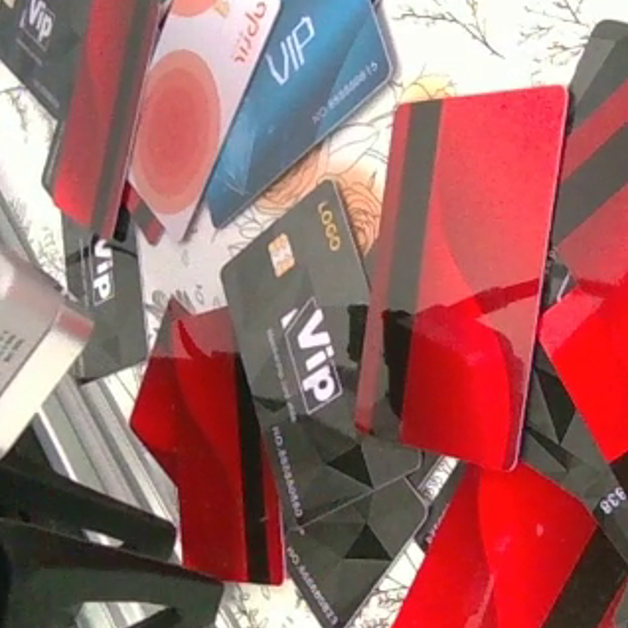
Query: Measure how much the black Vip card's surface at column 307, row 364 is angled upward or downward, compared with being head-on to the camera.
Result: 2 deg up
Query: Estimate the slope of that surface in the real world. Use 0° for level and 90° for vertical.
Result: 0 deg
